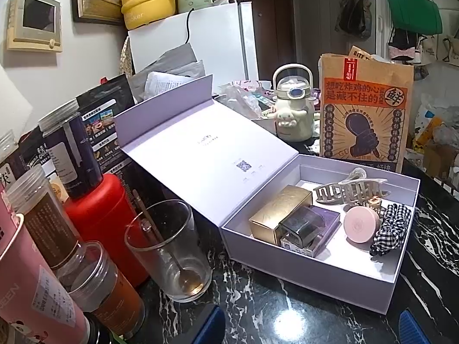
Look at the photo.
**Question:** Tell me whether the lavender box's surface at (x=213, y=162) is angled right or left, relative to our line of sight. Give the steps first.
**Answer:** Normal (right, down, forward): [0.16, -0.68, -0.72]
Result: right

